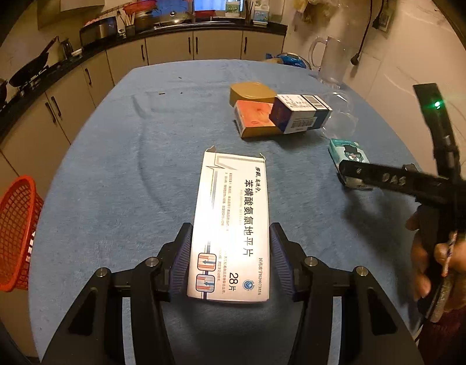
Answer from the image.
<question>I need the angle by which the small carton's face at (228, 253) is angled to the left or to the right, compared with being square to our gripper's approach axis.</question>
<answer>2 degrees to the right</answer>
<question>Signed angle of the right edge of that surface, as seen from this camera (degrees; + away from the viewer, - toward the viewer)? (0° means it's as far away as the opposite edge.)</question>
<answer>1</answer>
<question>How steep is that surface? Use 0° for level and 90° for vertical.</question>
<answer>7 degrees</answer>
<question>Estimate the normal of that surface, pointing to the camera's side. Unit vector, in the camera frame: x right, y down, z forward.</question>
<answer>[0.05, -0.49, -0.87]</answer>
